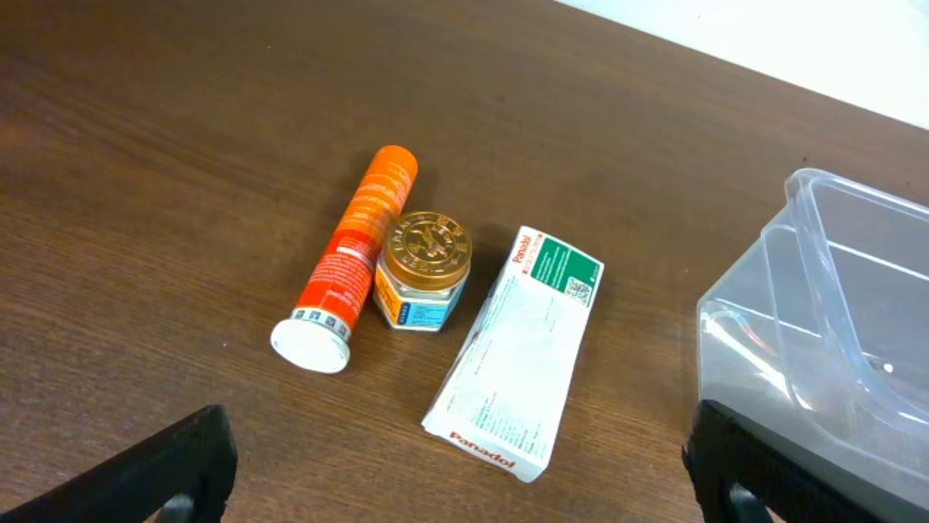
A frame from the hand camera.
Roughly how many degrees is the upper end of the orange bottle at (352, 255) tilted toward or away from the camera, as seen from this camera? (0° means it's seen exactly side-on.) 41° away from the camera
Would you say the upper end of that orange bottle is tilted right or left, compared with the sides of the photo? right
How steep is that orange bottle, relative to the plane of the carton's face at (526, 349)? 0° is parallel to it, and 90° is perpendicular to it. 4°
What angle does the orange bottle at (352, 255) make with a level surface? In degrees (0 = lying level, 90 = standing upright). 2°
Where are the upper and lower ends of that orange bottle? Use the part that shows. (402, 147) and (300, 366)
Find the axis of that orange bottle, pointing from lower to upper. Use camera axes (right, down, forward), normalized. x=0.18, y=-0.73, z=0.67
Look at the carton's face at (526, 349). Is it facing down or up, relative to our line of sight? up
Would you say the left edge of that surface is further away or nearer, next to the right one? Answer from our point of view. nearer
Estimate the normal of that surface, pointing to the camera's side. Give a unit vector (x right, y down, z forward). x=0.21, y=-0.58, z=-0.79
